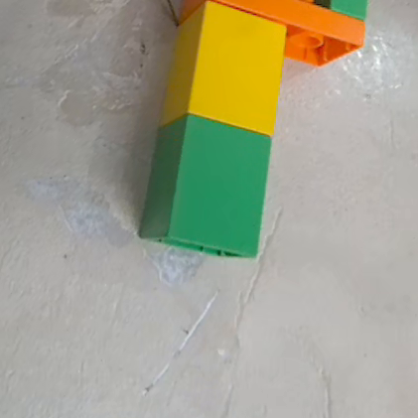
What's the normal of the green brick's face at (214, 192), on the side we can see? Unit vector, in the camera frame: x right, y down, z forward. (0.30, -0.05, -0.95)
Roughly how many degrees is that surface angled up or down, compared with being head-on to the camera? 4 degrees up
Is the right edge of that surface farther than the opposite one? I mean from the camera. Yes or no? Yes
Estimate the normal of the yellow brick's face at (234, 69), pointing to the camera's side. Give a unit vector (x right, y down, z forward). (0.30, -0.07, -0.95)
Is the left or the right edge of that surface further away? Right
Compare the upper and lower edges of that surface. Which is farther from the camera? Upper
